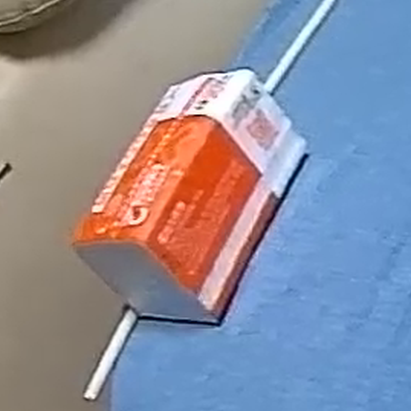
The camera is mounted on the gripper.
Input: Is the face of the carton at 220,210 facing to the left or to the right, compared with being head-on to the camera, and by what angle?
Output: 35 degrees right
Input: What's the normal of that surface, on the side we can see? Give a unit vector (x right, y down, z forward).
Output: (0.57, -0.08, -0.82)
